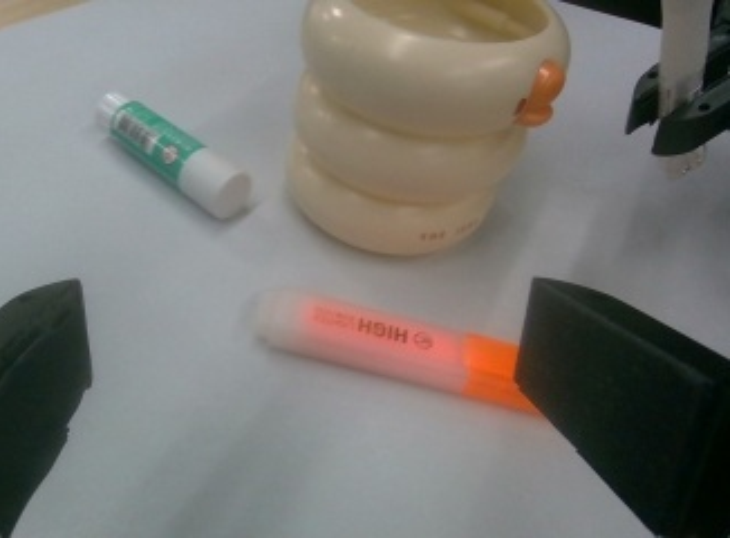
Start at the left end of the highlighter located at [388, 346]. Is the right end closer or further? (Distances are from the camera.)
Further
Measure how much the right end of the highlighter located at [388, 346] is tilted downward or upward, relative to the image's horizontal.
15° downward
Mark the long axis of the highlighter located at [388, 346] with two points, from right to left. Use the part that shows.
[544, 388] and [256, 310]
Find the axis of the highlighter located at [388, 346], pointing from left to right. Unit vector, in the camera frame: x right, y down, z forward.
[0.97, 0.25, 0.08]
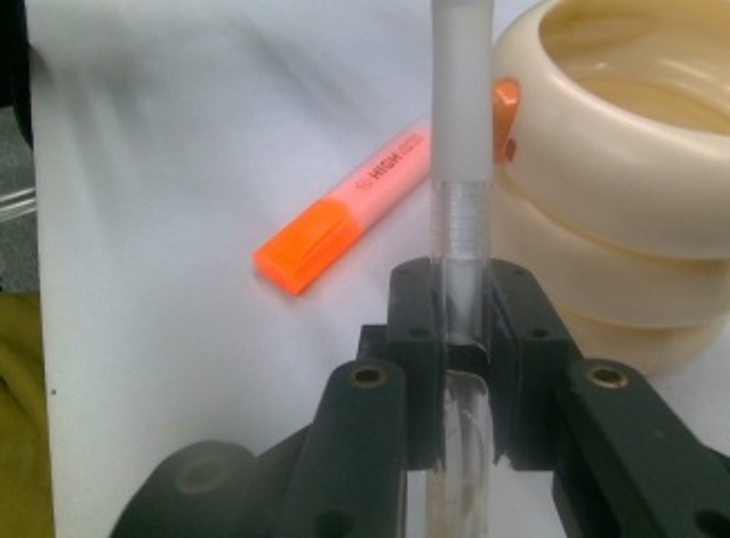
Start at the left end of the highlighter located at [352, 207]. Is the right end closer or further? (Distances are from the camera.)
Further
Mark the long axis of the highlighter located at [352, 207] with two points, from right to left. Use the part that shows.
[434, 133] and [269, 281]
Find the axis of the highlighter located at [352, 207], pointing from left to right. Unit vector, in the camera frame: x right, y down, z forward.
[0.62, -0.64, 0.45]
